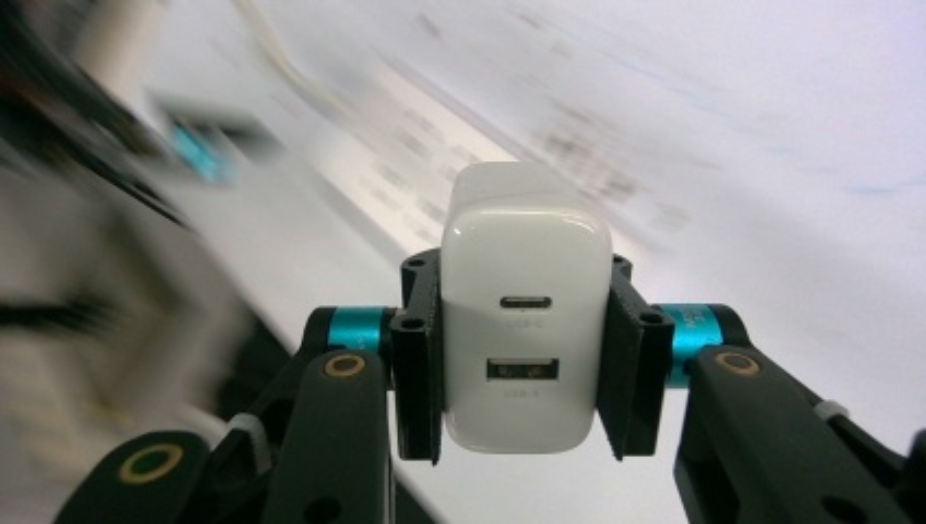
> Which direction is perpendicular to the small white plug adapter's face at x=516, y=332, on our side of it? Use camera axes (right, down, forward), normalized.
(-0.02, 0.30, -0.95)
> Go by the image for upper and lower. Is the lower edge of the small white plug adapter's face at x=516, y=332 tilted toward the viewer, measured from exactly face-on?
No.
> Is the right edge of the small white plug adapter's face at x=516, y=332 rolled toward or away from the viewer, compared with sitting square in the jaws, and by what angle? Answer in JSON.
{"direction": "toward", "degrees": 1}
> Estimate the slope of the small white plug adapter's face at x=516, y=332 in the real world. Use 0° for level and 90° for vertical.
31 degrees.
